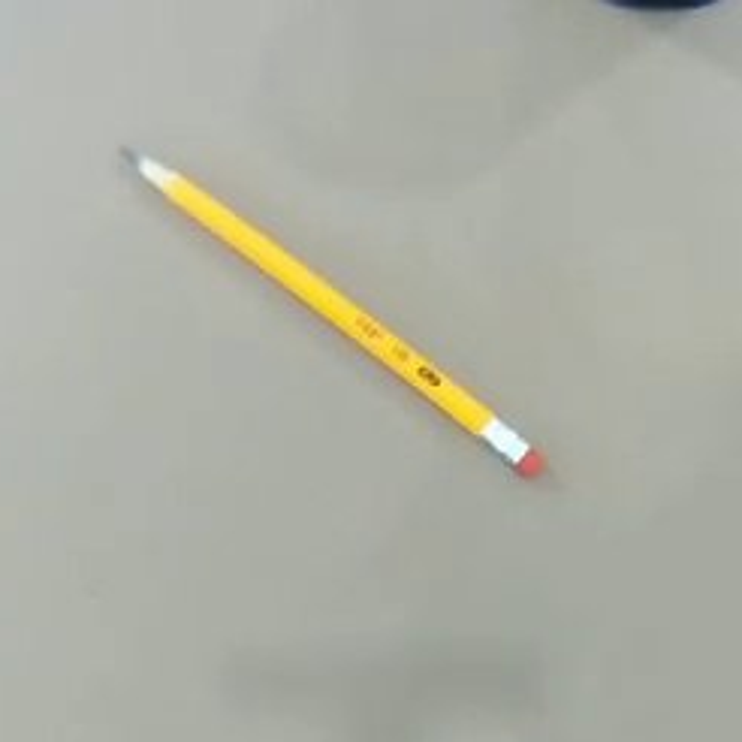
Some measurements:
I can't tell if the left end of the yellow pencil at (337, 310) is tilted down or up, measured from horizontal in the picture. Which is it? Up.
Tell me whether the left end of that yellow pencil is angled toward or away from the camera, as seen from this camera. Away from the camera.
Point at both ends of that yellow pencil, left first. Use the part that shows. (127, 155) and (541, 472)
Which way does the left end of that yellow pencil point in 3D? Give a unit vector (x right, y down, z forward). [-0.75, -0.60, 0.25]
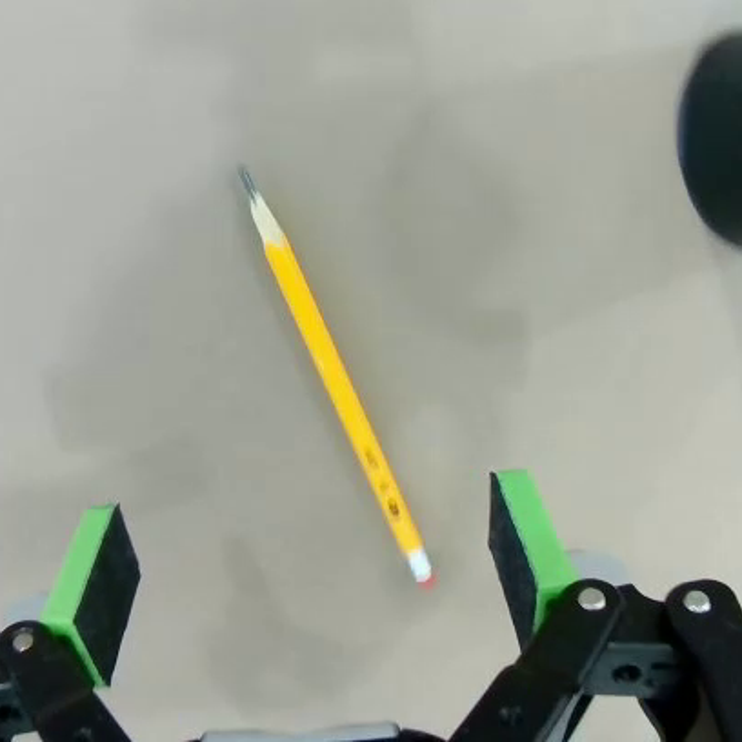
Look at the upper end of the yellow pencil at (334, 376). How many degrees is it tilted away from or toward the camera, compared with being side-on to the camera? Toward the camera by 25°.
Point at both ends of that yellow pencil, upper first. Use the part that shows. (240, 169) and (428, 584)
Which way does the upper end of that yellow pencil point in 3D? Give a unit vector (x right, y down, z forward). [-0.36, -0.85, -0.39]
